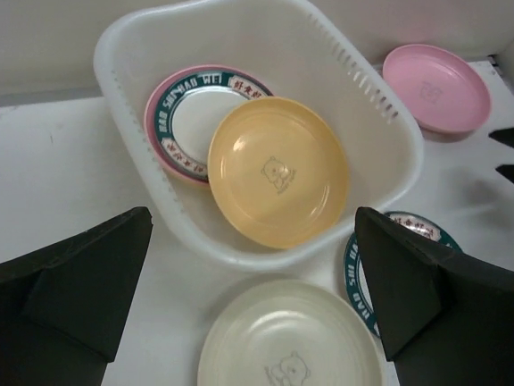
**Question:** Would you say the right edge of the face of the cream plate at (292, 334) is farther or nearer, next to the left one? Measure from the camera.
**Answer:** Farther

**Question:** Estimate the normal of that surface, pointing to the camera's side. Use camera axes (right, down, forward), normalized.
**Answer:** x=0.12, y=-0.46, z=-0.88

